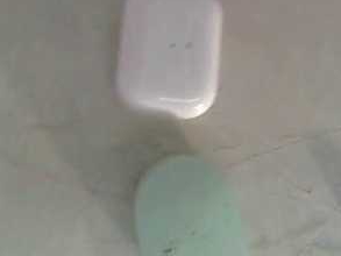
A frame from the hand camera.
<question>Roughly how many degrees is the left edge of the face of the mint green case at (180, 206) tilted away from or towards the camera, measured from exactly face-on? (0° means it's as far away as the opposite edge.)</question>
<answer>7° towards the camera</answer>
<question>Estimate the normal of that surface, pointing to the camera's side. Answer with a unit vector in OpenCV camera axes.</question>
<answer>x=0.10, y=-0.23, z=-0.97</answer>
